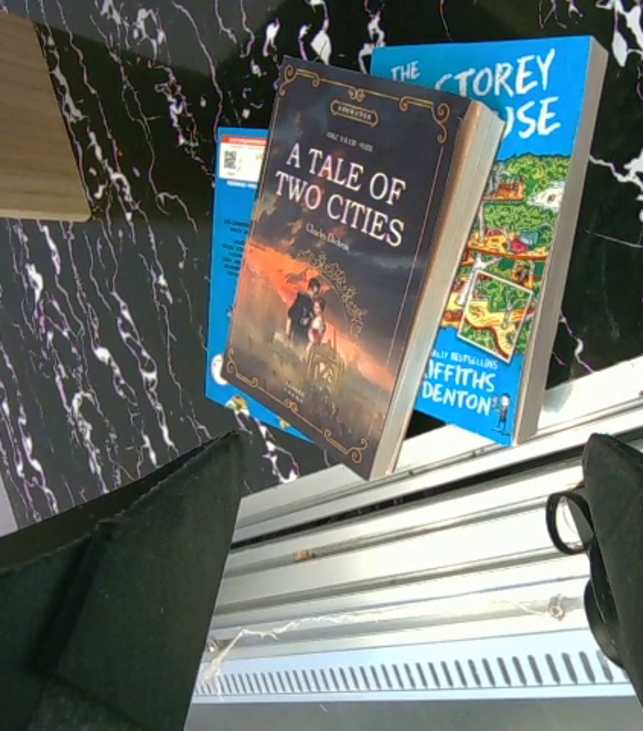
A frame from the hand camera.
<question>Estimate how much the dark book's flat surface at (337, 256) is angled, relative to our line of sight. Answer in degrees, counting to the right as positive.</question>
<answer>-46</answer>
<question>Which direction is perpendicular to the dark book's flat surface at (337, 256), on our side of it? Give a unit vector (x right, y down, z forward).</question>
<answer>x=-0.74, y=0.12, z=-0.66</answer>
